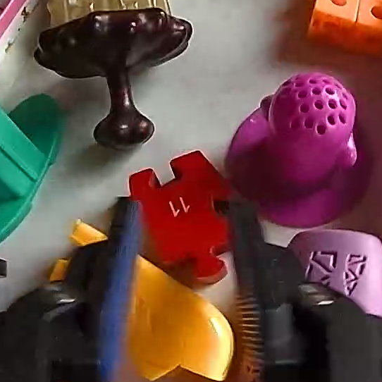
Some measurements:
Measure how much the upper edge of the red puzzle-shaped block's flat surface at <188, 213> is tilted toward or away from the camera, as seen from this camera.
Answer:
17 degrees away
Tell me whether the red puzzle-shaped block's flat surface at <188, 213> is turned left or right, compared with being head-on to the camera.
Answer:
left
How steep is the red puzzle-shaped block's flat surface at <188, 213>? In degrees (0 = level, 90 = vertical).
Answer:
1 degree
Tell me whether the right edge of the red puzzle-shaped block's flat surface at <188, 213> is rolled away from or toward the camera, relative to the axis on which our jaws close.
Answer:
toward
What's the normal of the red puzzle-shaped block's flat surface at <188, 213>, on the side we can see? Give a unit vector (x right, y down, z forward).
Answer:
[-0.15, -0.34, -0.93]
